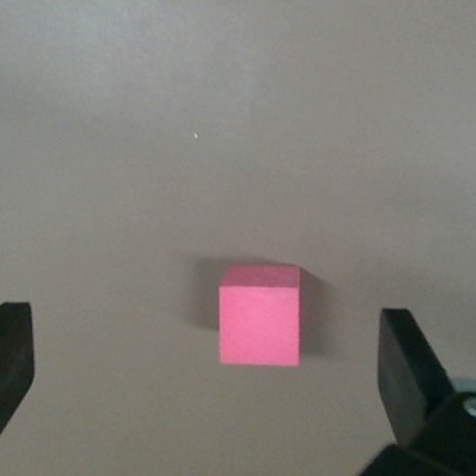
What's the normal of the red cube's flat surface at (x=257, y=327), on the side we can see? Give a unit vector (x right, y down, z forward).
x=-0.13, y=0.21, z=-0.97
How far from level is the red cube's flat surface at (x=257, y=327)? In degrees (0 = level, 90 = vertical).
0°
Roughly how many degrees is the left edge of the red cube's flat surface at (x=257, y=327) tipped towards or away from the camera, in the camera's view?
away from the camera by 6°
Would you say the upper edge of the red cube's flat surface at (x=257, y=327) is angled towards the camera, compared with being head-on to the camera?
yes
